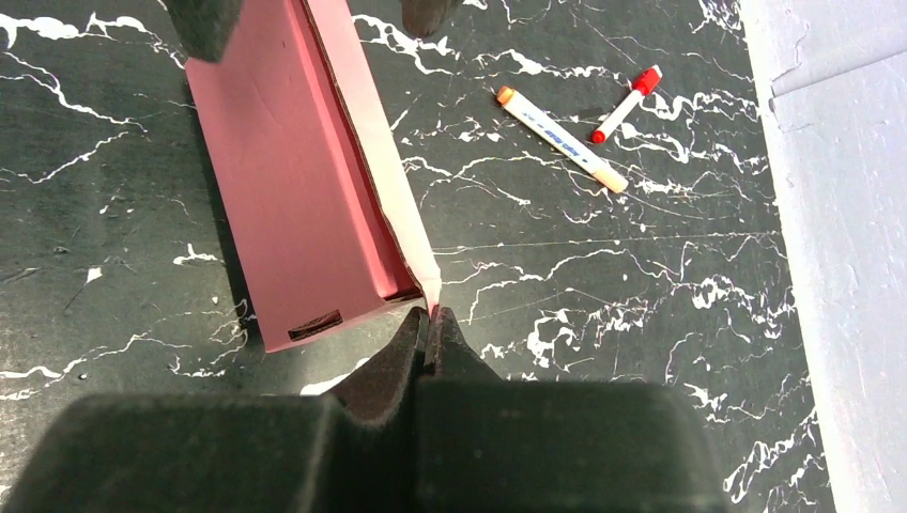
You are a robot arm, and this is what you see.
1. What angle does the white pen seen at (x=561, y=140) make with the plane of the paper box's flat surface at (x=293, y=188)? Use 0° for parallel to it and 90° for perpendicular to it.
52 degrees
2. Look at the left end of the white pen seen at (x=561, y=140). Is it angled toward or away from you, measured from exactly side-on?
Toward
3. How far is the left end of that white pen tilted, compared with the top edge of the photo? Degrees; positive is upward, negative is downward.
38
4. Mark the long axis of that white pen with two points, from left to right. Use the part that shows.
(x=499, y=91) and (x=624, y=189)
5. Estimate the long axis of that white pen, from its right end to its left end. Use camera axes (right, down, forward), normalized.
(-0.79, -0.42, -0.45)
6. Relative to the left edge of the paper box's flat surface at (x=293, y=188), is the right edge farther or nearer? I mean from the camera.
Nearer
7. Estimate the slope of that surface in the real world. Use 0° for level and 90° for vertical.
76 degrees
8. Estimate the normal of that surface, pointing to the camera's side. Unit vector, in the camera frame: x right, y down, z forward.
(-0.65, 0.14, -0.75)
